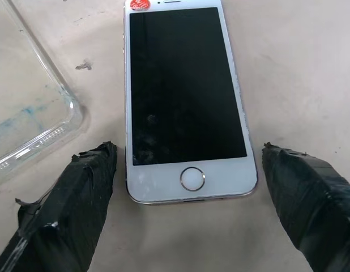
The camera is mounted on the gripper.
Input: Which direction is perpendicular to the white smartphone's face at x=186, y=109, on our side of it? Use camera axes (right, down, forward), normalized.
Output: [0.04, -0.32, -0.95]
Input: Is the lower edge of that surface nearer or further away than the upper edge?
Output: nearer
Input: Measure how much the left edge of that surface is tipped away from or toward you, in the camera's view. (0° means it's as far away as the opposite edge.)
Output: 6 degrees toward
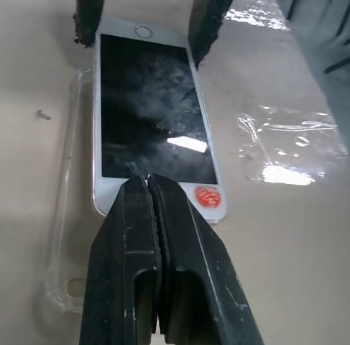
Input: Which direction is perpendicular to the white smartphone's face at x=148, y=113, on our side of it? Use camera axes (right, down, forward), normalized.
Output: [0.36, -0.46, -0.81]
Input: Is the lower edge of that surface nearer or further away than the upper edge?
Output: nearer
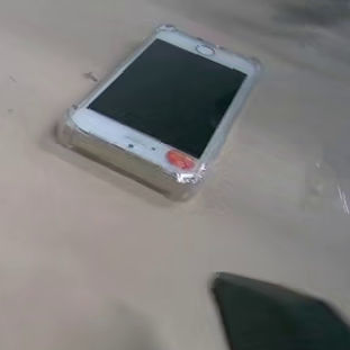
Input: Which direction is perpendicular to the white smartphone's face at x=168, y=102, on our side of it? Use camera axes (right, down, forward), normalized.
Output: [0.36, -0.74, -0.57]
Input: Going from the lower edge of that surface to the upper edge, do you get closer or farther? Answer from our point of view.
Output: farther
